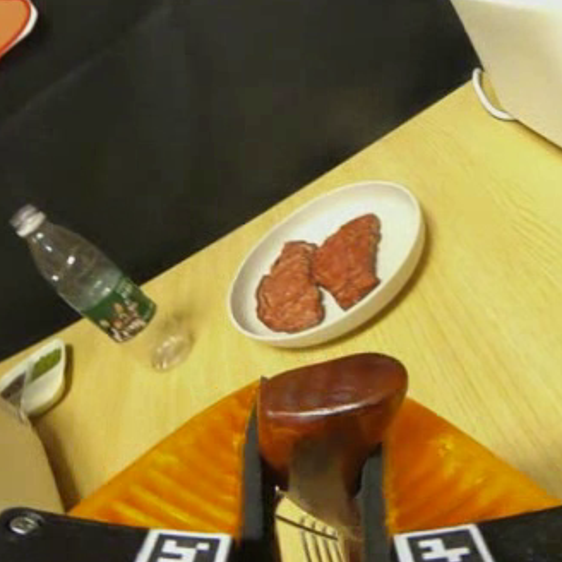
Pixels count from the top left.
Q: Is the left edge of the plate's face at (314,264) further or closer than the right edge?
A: further
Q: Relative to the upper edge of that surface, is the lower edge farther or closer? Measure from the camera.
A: closer
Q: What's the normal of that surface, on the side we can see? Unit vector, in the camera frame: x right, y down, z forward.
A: [-0.56, -0.63, -0.54]
